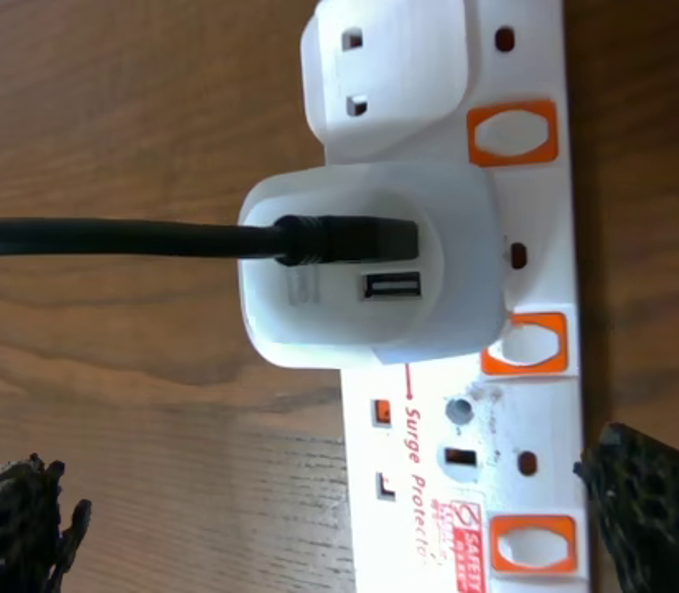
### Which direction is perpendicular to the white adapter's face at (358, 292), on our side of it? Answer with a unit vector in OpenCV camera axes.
(-0.40, 0.16, -0.90)

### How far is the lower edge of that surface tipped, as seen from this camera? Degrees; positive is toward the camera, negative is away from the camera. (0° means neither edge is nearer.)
-9

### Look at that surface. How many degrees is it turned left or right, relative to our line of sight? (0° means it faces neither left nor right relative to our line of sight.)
Left by 22 degrees

